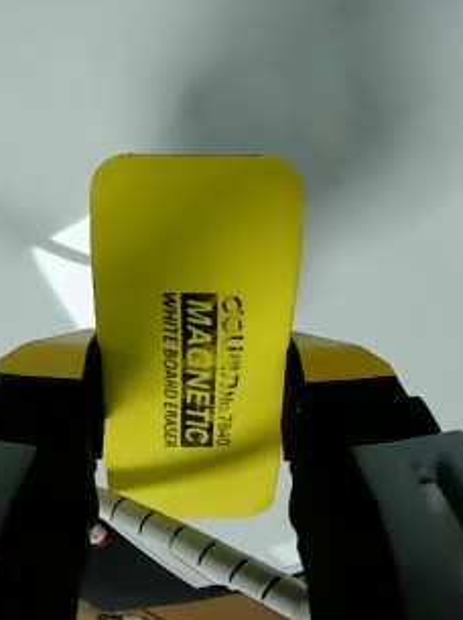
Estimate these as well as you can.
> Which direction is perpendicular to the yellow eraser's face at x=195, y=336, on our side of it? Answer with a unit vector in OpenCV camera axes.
x=0.10, y=0.35, z=-0.93
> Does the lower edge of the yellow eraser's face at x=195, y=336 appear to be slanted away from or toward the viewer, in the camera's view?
away
